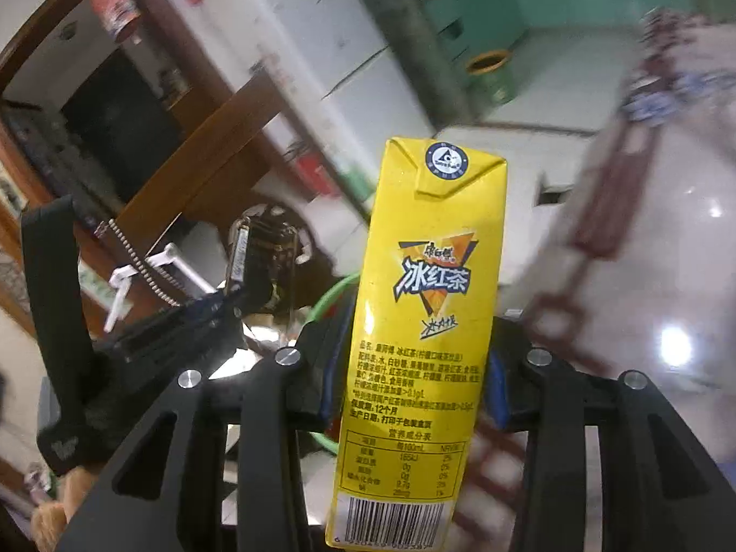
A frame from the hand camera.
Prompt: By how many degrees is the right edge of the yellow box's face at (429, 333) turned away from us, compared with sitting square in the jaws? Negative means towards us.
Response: 3

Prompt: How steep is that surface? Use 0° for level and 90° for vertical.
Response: 42°

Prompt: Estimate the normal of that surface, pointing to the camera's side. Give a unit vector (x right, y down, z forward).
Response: x=-0.07, y=-0.05, z=-1.00

